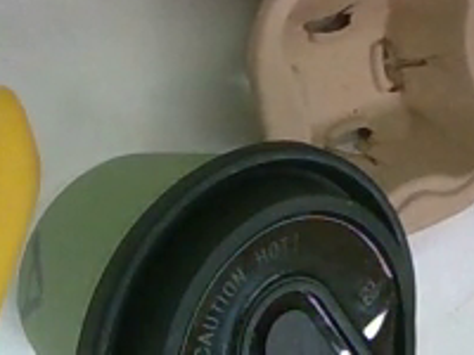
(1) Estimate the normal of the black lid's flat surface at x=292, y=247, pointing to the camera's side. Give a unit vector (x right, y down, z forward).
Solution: x=0.47, y=0.10, z=-0.87
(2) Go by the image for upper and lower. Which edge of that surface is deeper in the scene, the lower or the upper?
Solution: Lower.
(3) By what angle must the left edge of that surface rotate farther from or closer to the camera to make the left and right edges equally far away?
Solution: Turn it 32 deg farther from the camera.
